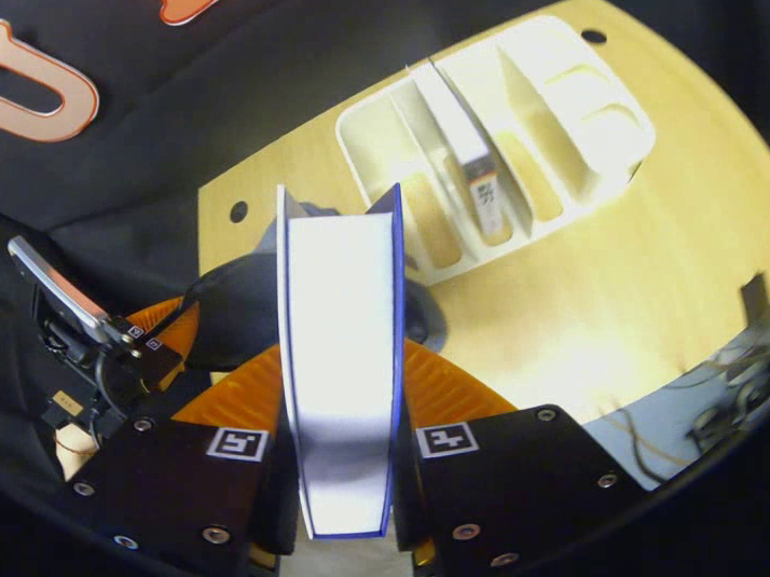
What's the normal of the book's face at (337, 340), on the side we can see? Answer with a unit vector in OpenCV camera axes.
x=0.11, y=0.07, z=-0.99
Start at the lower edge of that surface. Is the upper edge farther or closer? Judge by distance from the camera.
closer
